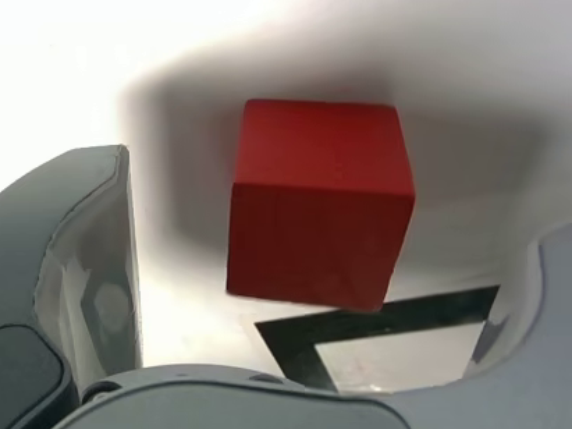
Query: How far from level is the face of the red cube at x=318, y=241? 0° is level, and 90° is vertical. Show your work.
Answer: Normal (right, down, forward): x=-0.01, y=0.60, z=-0.80
Up: x=-0.02, y=0.64, z=-0.77
Result: 3°.
